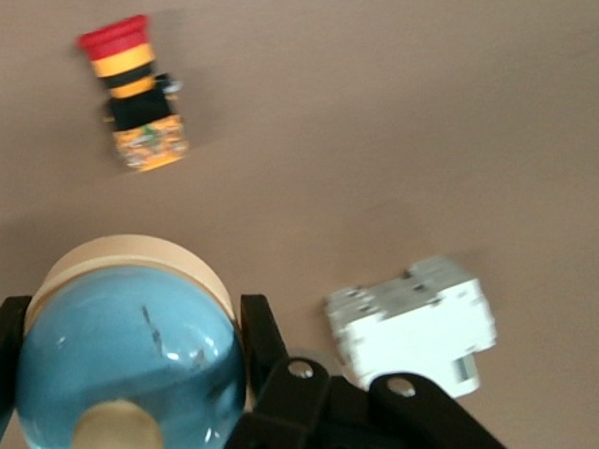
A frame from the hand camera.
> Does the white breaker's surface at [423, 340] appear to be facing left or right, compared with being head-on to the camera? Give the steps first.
Normal (right, down, forward): [0.26, 0.33, -0.91]
Result: Right.
